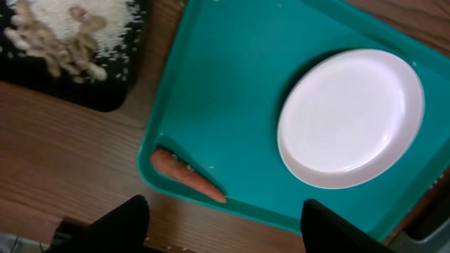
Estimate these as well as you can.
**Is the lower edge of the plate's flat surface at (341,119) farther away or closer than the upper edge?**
Farther away

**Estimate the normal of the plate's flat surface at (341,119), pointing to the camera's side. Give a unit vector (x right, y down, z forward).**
(0.05, 0.38, -0.92)

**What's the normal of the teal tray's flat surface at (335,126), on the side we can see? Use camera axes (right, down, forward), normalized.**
(0.04, 0.37, -0.93)

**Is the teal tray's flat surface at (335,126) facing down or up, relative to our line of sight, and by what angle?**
24 degrees down

